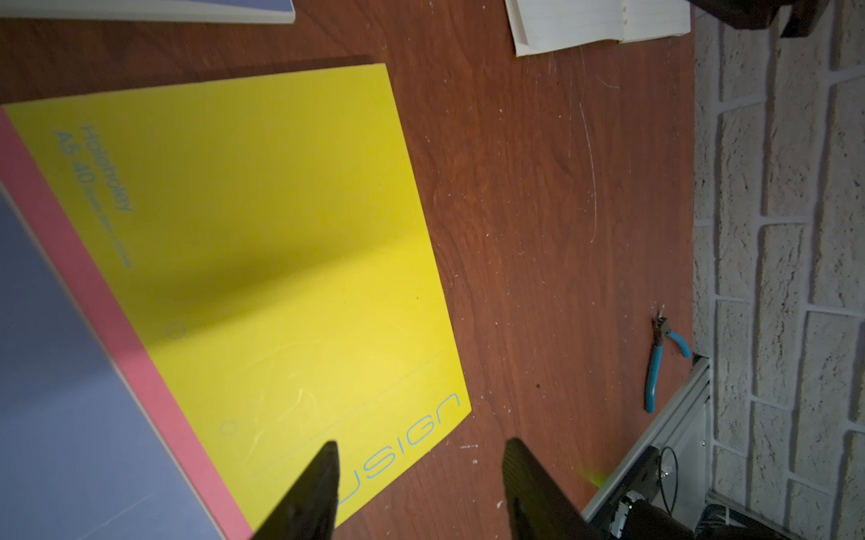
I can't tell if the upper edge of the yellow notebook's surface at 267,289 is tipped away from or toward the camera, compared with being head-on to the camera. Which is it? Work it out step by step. Normal (right, down, forward): (0.55, 0.10, -0.83)
Result: Toward.
